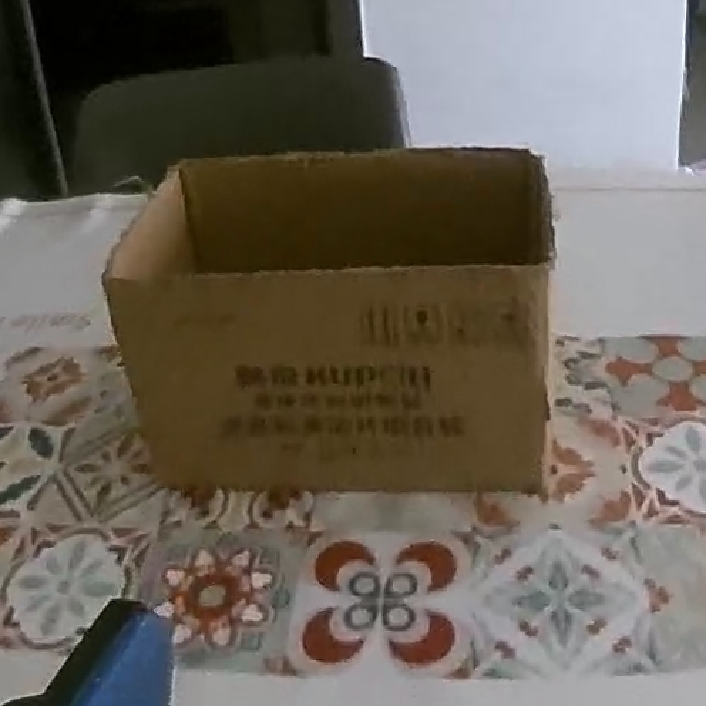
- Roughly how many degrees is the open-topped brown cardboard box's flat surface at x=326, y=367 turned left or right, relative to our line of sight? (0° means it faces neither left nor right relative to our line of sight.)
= left by 11°
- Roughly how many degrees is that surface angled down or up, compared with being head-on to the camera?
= down by 38°
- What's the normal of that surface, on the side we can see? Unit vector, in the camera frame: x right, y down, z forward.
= [-0.13, 0.60, -0.79]
